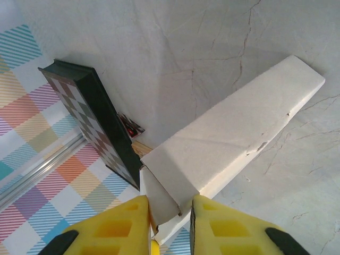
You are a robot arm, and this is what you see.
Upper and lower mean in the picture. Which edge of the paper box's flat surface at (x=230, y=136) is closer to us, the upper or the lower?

the lower edge

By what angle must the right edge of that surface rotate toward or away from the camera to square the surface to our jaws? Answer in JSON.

{"turn": "toward", "degrees": 2}

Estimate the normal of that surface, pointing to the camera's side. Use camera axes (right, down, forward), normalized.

[0.03, -0.54, -0.84]

